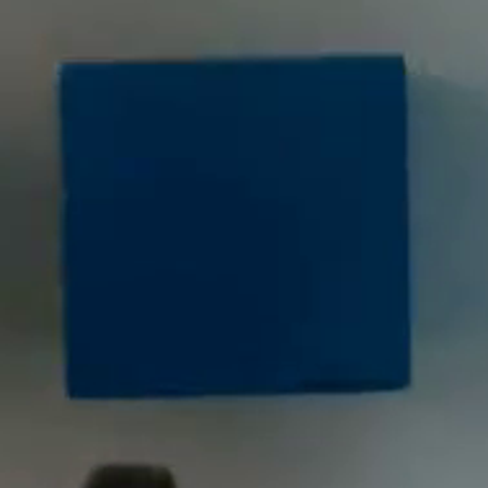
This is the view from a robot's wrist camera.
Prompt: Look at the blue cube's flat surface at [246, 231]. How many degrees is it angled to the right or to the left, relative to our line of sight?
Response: 1° left.

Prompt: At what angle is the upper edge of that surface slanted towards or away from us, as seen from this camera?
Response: 1° towards.

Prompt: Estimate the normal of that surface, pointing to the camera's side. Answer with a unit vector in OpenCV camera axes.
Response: (-0.02, 0.02, -1.00)

